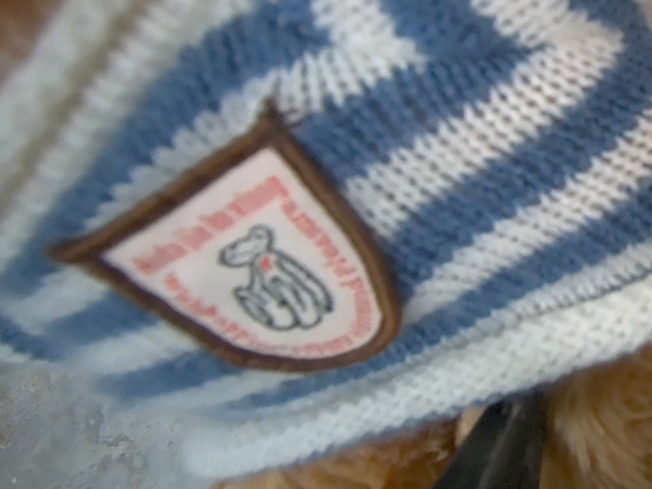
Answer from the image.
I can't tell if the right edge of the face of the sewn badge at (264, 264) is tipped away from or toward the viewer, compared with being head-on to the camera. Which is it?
toward
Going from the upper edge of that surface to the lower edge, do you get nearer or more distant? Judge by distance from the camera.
more distant
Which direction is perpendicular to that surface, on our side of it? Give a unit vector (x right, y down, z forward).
(-0.45, 0.61, -0.66)
